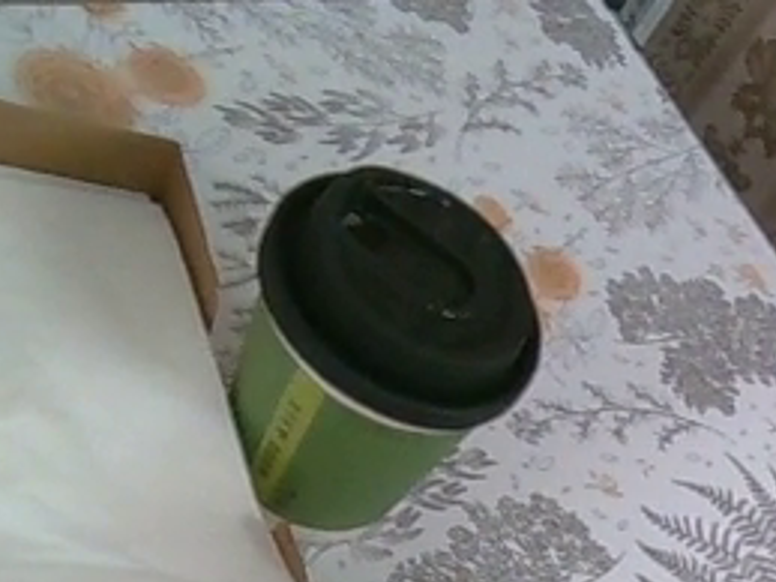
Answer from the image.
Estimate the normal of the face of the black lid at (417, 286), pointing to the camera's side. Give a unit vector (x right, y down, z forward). (0.41, -0.56, -0.72)
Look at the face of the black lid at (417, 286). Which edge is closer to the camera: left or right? The left edge.
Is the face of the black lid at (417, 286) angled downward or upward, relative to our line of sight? Upward.
